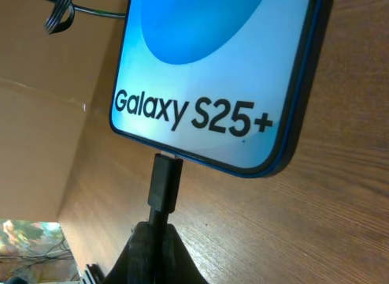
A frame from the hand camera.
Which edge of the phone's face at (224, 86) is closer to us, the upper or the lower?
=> lower
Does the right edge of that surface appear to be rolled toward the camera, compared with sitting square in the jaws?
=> yes
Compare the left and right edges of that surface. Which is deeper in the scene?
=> left
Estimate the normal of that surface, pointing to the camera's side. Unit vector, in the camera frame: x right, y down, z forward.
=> (-0.60, -0.11, -0.80)
